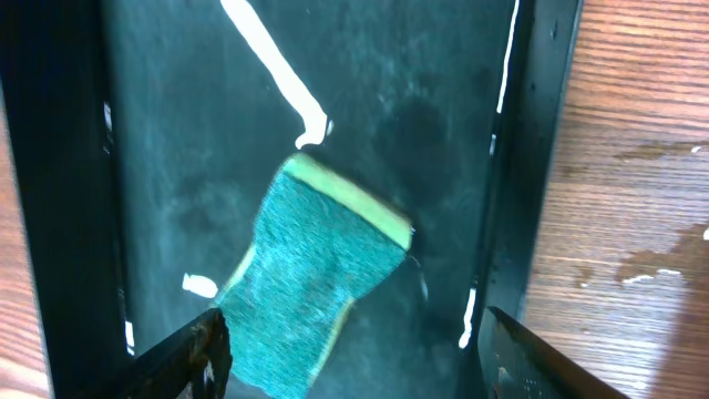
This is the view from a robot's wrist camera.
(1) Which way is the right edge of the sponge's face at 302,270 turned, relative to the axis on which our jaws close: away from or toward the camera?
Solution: Toward
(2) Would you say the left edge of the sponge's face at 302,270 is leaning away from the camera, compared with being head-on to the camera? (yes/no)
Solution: Yes
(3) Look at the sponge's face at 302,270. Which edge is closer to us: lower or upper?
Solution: Upper
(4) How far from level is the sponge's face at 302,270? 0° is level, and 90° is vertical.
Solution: 4°
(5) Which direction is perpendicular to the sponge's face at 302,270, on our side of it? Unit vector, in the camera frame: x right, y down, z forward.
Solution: [-0.15, 0.16, -0.98]
